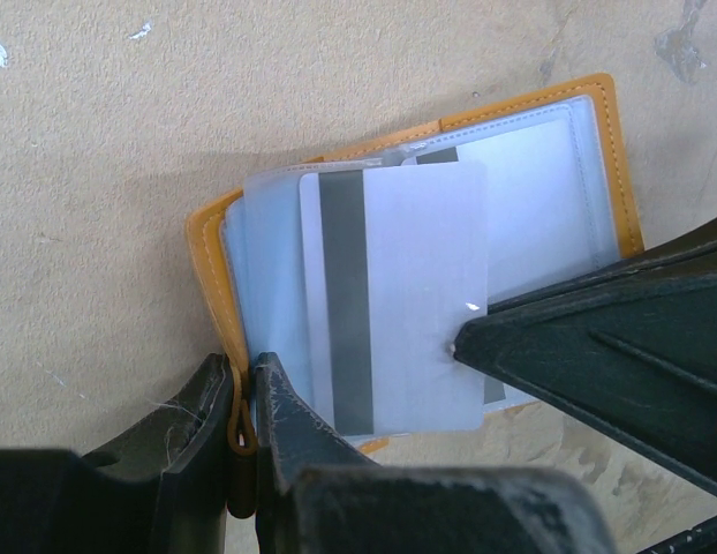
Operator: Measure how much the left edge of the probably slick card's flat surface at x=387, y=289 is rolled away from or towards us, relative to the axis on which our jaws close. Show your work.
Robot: Normal (right, down, forward): x=0.22, y=0.14, z=-0.97
Line between the fingertips: x=0.98, y=0.01, z=0.18
Result: 2 deg towards us
